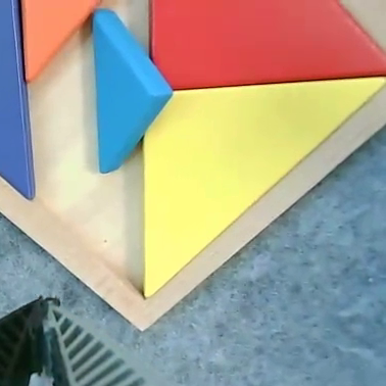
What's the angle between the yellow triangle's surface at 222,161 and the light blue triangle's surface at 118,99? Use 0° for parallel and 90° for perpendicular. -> 48°.
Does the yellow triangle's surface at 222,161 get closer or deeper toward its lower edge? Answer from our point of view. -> Deeper.
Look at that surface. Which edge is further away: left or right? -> The right edge.
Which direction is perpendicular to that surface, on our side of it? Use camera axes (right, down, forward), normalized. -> x=0.16, y=0.26, z=-0.95
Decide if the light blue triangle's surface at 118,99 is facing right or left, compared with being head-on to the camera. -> Left.
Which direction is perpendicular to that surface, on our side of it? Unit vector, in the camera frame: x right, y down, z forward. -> x=-0.62, y=0.20, z=-0.75
